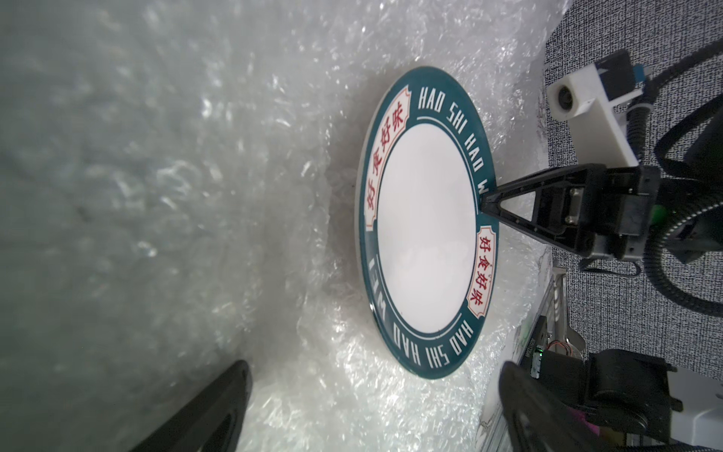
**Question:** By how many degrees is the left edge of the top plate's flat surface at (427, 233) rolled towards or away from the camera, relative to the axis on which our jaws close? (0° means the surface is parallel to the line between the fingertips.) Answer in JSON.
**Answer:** {"direction": "towards", "degrees": 46}

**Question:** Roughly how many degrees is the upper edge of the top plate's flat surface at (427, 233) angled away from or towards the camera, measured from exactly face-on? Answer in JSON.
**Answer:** {"direction": "towards", "degrees": 5}

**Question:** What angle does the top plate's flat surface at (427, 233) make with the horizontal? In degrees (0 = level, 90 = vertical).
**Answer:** 1 deg

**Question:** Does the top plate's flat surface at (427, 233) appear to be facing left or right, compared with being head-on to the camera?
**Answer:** right

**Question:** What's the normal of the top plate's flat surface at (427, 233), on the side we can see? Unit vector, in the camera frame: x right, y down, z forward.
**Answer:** (0.70, 0.02, -0.72)

